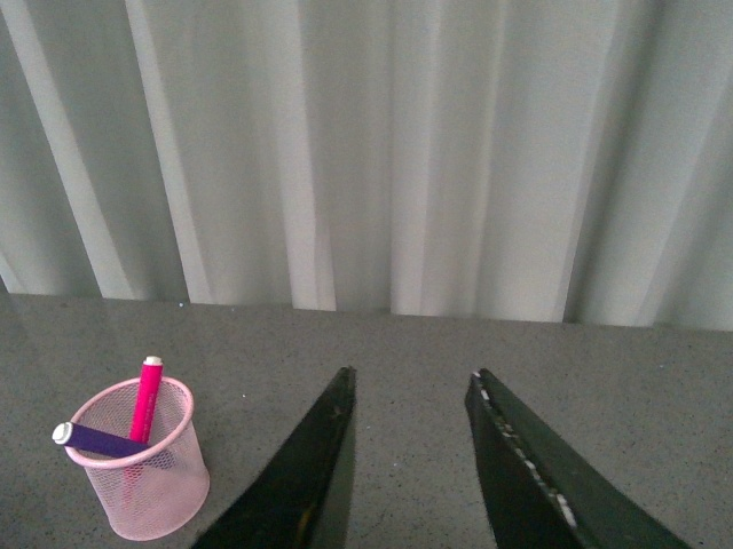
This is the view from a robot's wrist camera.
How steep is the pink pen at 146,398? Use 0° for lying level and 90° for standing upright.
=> 56 deg
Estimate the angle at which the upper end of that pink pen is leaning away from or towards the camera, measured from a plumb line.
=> away by 22 deg
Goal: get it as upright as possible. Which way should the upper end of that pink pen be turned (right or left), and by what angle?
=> turn it left by 29 deg
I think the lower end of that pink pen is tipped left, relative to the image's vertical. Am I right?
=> yes
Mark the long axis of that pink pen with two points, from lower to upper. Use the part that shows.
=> 137,442 and 155,356
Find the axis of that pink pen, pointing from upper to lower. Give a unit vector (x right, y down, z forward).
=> (-0.18, 0.98, -0.07)
